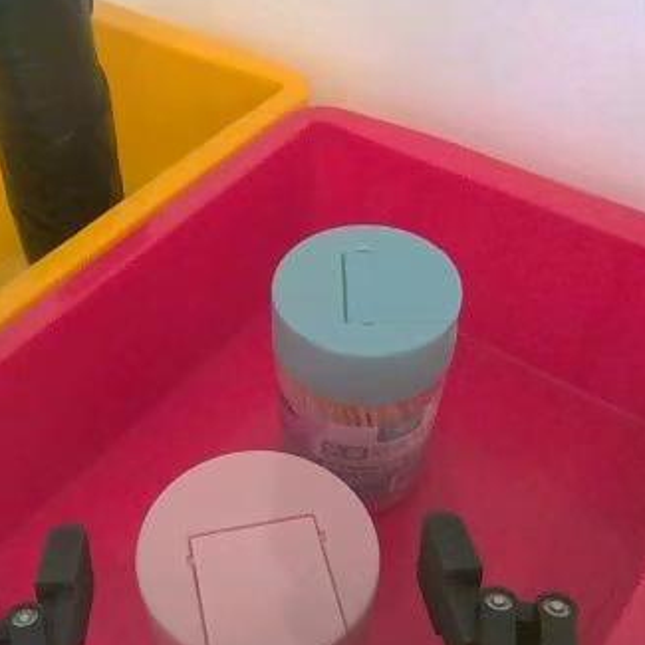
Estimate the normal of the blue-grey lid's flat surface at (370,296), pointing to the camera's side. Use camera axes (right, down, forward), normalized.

x=0.00, y=-0.67, z=-0.74

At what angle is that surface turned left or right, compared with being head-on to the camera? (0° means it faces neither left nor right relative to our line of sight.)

4° right

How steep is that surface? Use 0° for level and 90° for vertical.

0°

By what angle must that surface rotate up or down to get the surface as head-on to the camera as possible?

Turn it 44° down

